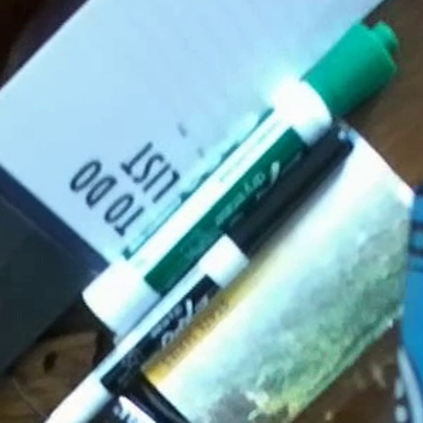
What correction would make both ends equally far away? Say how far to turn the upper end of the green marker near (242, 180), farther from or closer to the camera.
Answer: Turn it 2° closer to the camera.
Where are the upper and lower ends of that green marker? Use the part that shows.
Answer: (390, 28) and (103, 322)
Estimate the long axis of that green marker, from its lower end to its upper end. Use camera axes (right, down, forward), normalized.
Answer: [0.71, -0.71, 0.00]
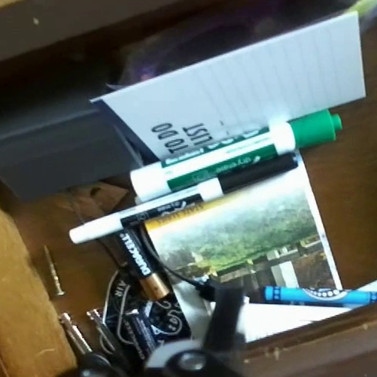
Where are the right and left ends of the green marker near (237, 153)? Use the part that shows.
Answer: (340, 119) and (133, 187)
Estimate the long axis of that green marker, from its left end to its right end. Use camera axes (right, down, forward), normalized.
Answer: [0.94, -0.32, -0.10]
